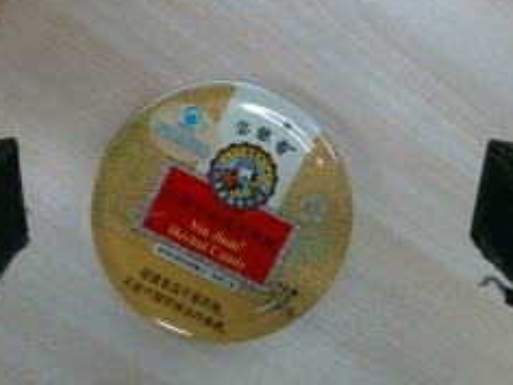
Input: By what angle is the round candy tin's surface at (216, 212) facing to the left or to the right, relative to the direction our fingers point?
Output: 1° right
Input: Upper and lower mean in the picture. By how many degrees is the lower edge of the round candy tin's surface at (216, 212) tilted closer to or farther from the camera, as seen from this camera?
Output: 12° farther
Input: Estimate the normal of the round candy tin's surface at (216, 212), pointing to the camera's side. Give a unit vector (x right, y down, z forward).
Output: (0.14, 0.17, -0.97)
